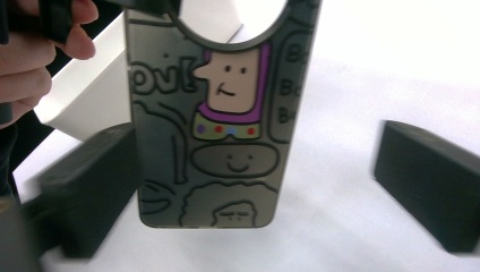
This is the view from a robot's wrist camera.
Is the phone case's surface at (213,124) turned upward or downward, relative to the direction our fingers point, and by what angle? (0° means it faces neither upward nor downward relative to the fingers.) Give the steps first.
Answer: Normal (right, down, forward): (0.13, 0.43, -0.89)
Fingers: (-0.01, -0.31, 0.95)
Result: downward by 8 degrees
